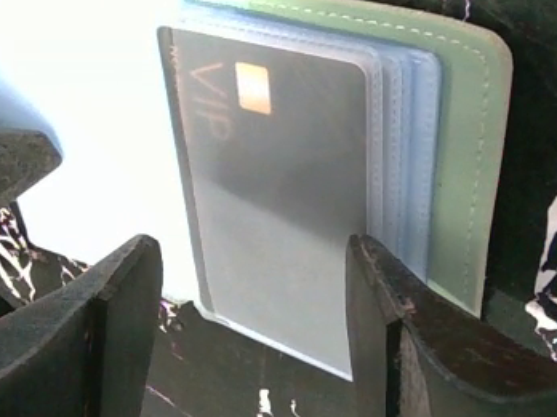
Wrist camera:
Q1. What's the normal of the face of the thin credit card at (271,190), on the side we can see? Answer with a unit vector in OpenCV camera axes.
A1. (-0.52, 0.51, -0.68)

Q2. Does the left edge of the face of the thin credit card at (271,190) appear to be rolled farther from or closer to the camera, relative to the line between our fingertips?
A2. Farther

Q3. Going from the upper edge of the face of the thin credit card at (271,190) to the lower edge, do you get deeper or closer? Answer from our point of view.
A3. Deeper

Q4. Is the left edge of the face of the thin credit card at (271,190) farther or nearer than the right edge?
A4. Farther

